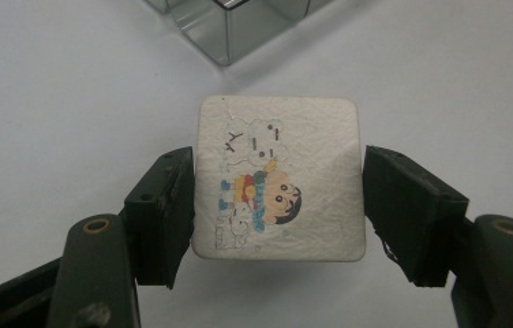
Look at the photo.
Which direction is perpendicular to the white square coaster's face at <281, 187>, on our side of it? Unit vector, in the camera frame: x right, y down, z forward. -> (0.02, -0.26, -0.97)
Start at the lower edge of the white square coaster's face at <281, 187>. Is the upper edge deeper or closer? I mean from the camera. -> Deeper
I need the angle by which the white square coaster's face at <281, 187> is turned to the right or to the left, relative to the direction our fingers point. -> 0 deg
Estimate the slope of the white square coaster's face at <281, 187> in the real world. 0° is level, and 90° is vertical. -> 11 deg
